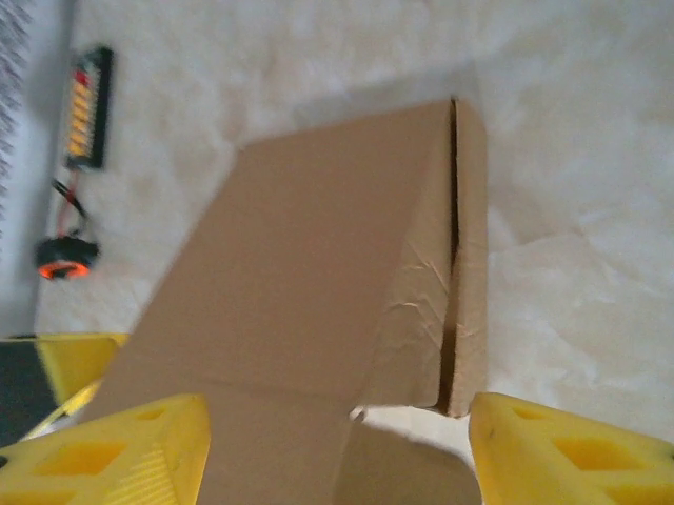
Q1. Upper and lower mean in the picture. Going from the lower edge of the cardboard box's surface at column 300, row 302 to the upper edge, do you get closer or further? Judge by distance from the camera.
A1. Further.

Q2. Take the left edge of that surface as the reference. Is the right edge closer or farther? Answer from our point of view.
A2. Closer.

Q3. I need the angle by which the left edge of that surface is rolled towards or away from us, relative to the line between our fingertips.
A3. 27° away from us.

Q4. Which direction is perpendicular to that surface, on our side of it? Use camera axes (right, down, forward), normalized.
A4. x=-0.45, y=-0.56, z=-0.69

